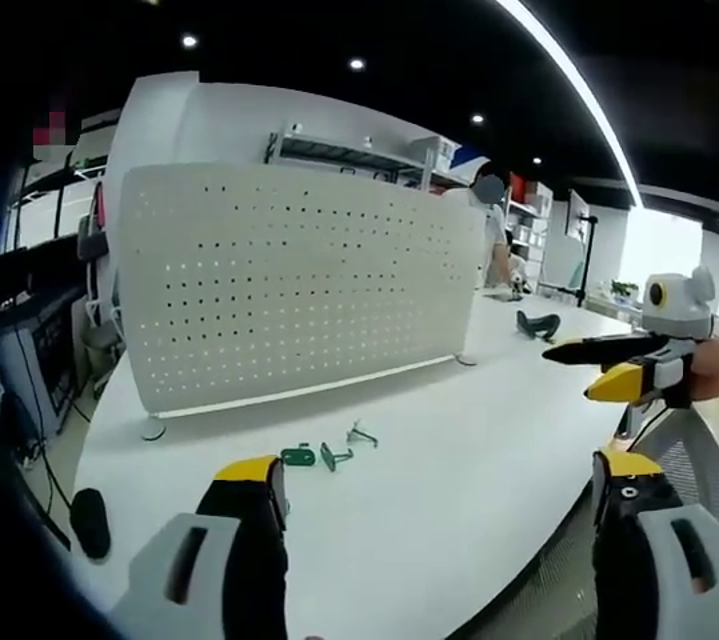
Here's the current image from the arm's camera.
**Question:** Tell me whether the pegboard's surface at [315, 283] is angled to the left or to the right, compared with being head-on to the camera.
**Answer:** to the right

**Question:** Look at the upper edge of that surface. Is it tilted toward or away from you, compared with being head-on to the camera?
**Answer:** toward me

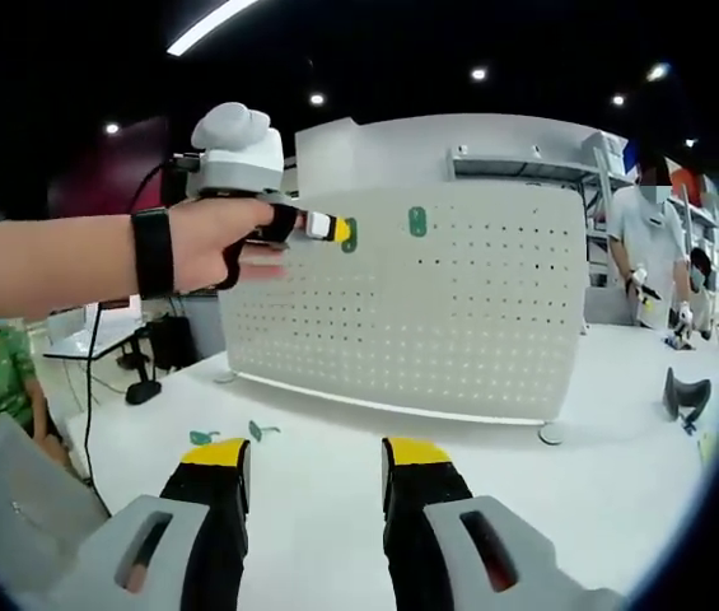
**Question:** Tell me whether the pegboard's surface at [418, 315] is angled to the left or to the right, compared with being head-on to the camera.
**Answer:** to the left

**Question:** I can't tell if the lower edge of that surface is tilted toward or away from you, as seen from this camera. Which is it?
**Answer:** away from me

